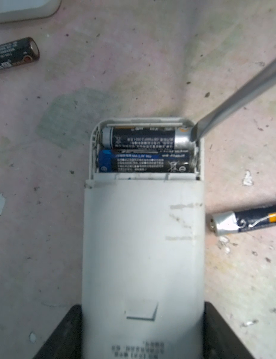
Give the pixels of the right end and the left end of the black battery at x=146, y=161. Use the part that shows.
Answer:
x=194, y=163 and x=97, y=160
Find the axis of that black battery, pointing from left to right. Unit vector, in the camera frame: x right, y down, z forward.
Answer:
x=1.00, y=0.03, z=-0.07
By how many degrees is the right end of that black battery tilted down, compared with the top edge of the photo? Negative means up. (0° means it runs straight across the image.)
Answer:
1
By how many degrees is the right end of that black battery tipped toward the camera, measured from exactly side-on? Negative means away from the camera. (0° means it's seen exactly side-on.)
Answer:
2
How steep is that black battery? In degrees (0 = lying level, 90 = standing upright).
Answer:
6 deg
